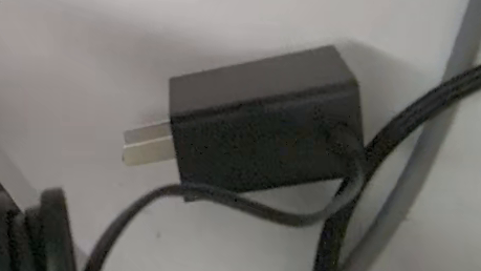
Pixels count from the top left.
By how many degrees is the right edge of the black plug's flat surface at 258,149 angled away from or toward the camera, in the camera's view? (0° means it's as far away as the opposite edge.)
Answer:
7 degrees away from the camera
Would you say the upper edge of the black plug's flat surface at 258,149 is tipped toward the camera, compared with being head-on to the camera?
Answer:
Yes
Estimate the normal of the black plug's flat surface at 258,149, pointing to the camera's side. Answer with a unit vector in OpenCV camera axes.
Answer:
[0.09, 0.51, -0.86]
